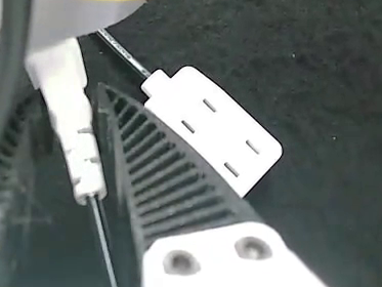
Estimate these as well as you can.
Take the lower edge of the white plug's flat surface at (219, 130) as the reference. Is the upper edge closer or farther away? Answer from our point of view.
Farther away.
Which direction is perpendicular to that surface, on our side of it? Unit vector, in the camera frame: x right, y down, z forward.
x=0.13, y=-0.18, z=-0.98
